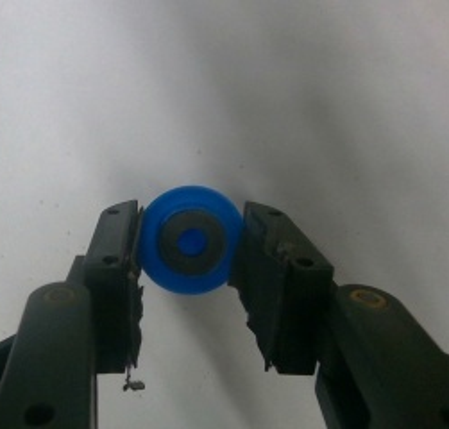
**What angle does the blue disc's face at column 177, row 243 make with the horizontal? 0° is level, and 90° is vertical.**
10°

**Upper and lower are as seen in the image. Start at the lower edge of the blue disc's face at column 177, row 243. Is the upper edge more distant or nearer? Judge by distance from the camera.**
nearer

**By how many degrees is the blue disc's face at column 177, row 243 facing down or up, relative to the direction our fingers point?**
2° up

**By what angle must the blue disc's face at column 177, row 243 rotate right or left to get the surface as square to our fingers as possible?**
0°

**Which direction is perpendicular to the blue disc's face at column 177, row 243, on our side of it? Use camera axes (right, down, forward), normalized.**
x=0.19, y=0.28, z=-0.94

